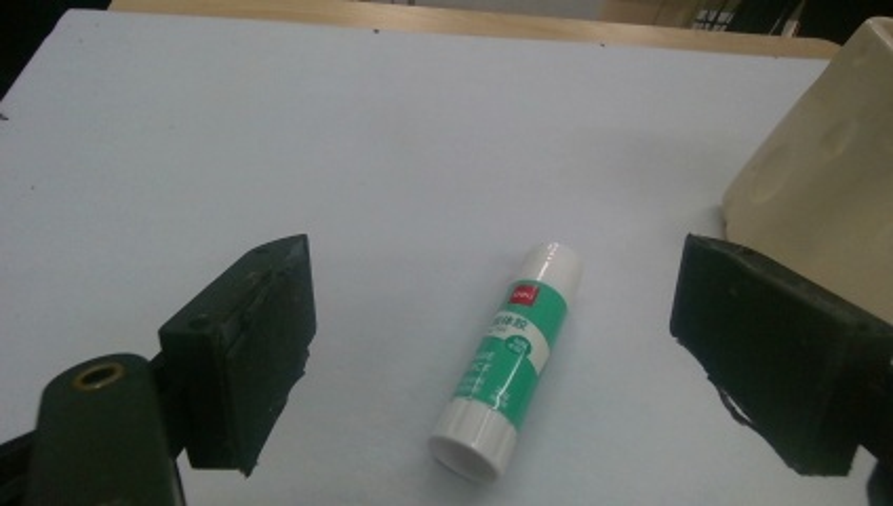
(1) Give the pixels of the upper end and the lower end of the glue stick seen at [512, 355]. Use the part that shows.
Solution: [562, 245] and [458, 472]
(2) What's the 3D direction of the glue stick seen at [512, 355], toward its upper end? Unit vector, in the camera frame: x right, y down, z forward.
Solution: x=0.44, y=-0.63, z=0.64
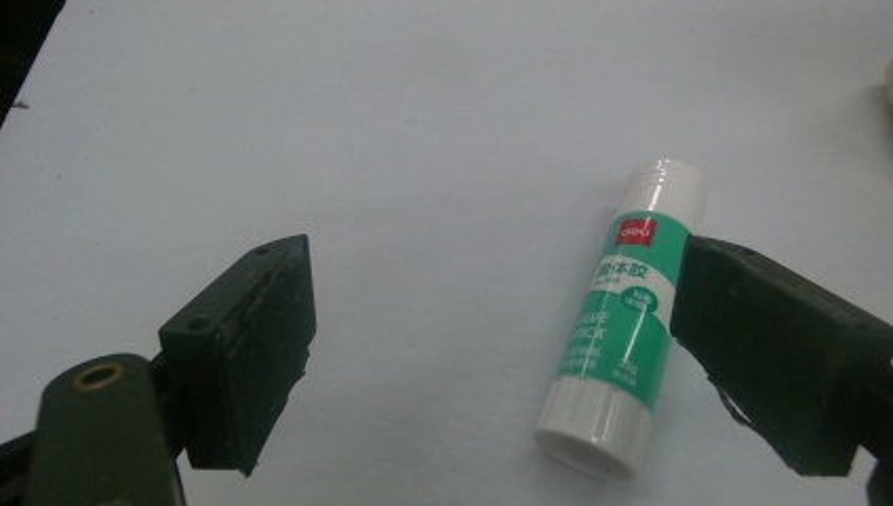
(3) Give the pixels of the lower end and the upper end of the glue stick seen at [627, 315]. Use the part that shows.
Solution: [584, 472] and [668, 160]
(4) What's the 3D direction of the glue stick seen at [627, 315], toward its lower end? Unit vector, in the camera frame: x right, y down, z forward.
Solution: x=-0.42, y=0.76, z=-0.50
